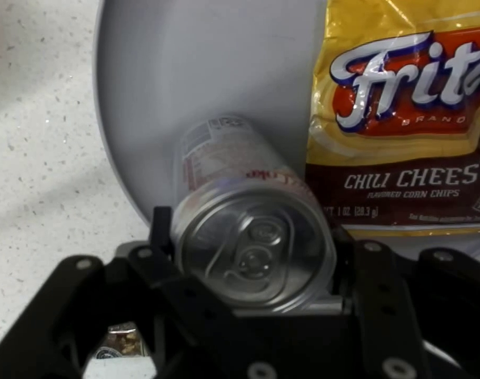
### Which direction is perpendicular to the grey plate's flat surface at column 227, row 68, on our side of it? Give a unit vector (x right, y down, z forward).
(0.17, 0.33, -0.93)

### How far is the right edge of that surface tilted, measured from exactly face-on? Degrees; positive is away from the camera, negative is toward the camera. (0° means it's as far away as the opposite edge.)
8

